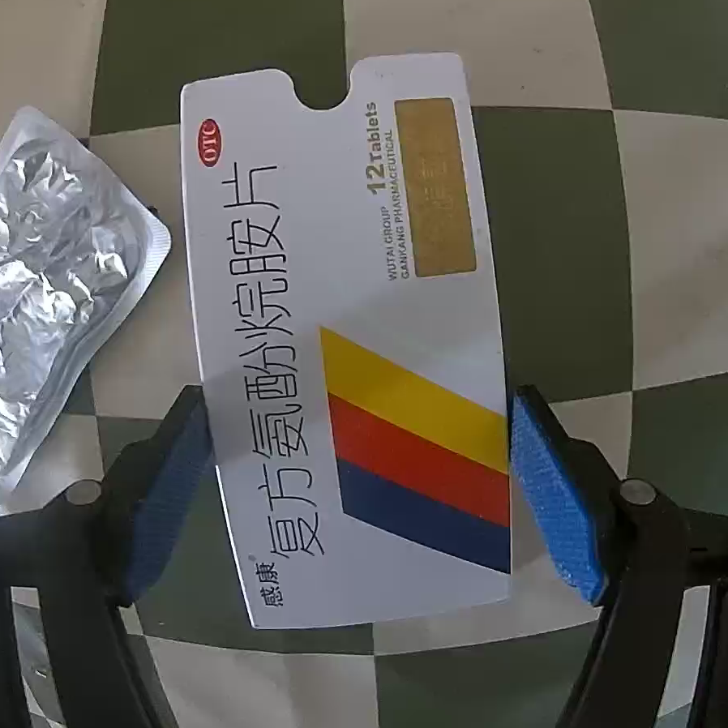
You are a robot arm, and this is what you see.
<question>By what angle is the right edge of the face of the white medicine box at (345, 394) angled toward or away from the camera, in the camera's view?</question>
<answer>toward by 2°</answer>
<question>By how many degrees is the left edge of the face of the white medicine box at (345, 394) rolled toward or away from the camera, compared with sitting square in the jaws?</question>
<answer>away by 1°</answer>
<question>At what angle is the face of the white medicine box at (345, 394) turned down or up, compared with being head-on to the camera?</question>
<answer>down by 11°</answer>
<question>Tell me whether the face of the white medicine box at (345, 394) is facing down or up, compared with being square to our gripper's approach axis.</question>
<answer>up</answer>
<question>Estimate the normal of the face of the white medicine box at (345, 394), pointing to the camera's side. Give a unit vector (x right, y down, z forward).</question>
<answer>x=0.01, y=0.13, z=-0.99</answer>
